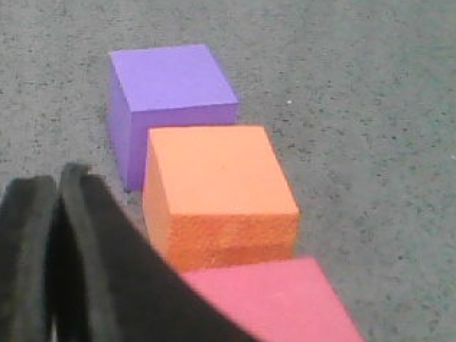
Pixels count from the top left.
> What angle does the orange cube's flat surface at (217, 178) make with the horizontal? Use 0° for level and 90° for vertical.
1 degree
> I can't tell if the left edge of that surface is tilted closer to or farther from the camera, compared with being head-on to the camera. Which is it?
closer
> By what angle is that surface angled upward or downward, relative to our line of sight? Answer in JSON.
{"direction": "up", "degrees": 48}
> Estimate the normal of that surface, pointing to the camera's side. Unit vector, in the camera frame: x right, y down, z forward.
[0.11, -0.75, -0.65]
